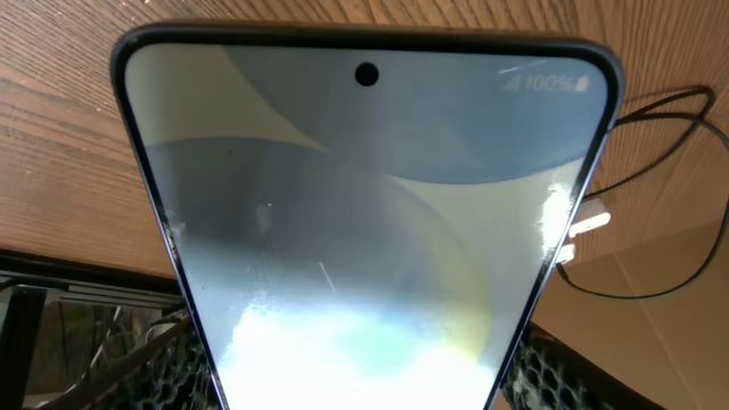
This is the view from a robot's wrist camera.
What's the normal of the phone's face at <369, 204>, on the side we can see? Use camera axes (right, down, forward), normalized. [-0.01, 0.51, -0.86]
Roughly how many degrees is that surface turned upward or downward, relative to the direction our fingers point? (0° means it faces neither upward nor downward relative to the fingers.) Downward by 5 deg.
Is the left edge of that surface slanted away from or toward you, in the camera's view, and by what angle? 0 deg.
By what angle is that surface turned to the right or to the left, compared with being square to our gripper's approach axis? 0 deg.
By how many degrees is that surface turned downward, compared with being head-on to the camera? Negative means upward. 31
